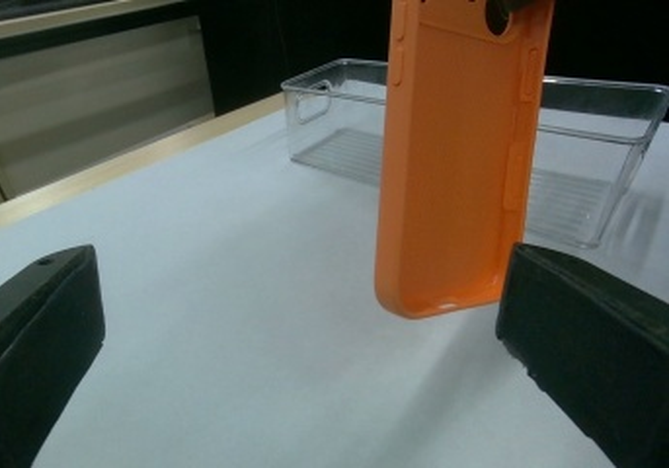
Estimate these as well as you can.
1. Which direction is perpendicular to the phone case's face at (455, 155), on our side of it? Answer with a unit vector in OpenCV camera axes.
x=0.63, y=0.15, z=-0.76
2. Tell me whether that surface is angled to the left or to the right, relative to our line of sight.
Right
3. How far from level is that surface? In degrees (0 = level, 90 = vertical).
71°
